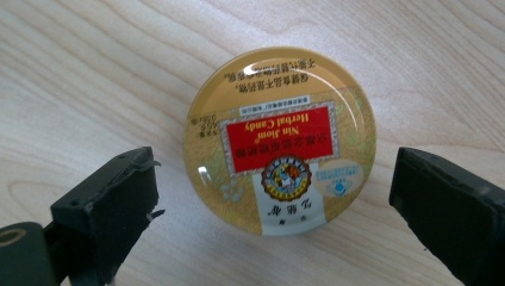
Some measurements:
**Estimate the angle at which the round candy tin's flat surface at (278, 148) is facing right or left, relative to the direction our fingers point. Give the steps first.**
Normal (right, down, forward): x=0.05, y=0.21, z=-0.98
Fingers: x=-0.01, y=-0.31, z=0.95
Result: 2° right

